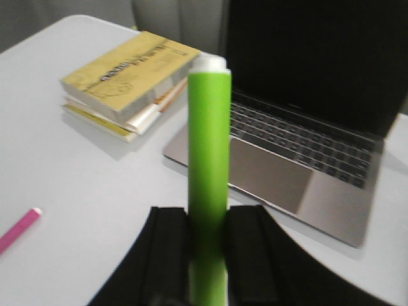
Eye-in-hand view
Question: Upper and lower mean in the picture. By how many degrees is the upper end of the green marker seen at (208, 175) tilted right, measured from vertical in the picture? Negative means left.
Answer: 0

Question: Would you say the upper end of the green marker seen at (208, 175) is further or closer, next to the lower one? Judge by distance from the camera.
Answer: closer

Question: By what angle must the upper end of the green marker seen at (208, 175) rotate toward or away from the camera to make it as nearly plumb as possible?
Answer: turn it 37° toward the camera

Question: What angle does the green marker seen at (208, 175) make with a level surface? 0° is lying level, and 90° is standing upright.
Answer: 53°

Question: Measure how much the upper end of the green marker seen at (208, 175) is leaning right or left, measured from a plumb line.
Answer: 2° right

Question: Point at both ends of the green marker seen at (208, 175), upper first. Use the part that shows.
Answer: (209, 54) and (208, 305)

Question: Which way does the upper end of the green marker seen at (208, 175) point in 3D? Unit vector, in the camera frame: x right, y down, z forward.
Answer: [0.00, -0.97, -0.23]

